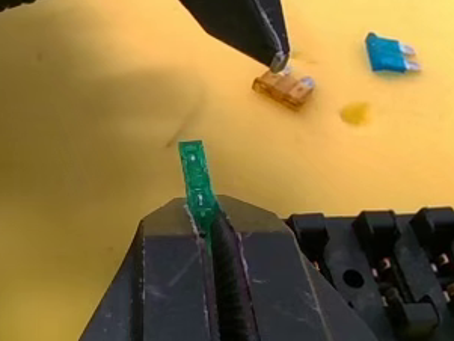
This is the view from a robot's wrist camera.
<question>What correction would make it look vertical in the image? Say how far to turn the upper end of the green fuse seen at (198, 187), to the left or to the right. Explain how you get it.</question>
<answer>Ends: upper (189, 140); lower (207, 234)
Result: Turn it 11° to the right</answer>
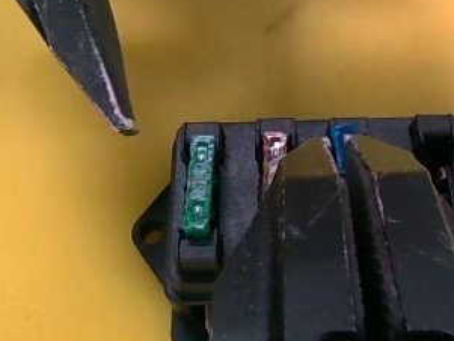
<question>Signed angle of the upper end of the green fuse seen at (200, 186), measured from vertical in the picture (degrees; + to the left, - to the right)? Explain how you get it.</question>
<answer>Ends: upper (205, 136); lower (194, 238)
Result: -6</answer>
